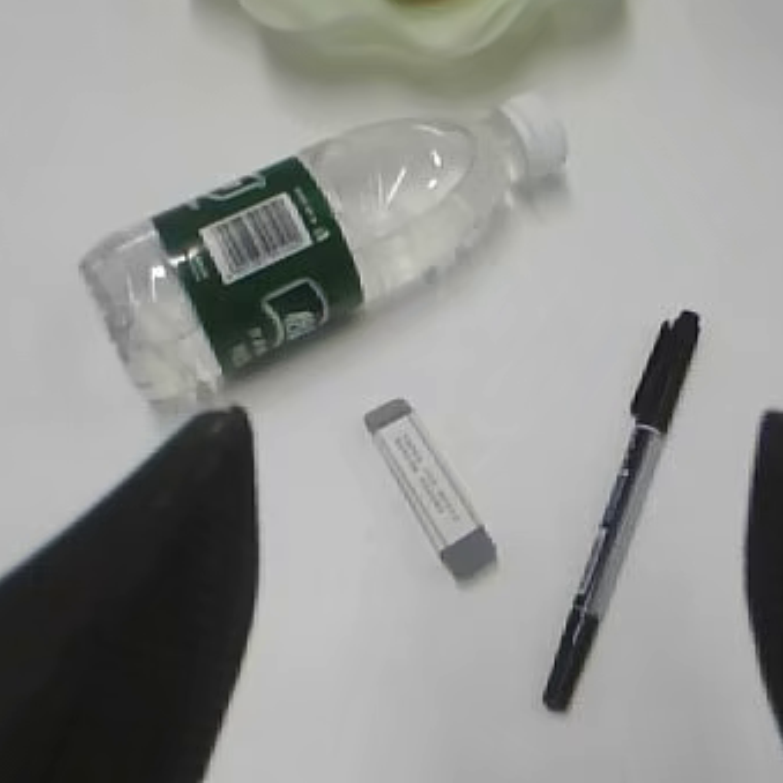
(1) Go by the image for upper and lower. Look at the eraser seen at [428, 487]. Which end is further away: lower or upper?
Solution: upper
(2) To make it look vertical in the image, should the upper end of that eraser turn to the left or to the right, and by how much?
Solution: turn it right by 31°
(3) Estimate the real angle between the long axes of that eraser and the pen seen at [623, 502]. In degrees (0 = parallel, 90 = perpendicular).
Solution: 53°
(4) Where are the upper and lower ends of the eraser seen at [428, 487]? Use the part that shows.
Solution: [379, 405] and [479, 572]
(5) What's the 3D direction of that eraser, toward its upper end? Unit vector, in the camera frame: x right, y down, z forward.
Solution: (-0.48, -0.76, 0.44)
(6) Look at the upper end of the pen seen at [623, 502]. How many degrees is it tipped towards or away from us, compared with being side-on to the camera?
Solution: away by 22°
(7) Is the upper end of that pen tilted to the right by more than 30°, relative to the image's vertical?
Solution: no
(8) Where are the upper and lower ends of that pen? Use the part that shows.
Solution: [687, 310] and [554, 710]
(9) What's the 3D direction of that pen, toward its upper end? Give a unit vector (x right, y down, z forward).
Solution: (0.41, -0.83, 0.38)
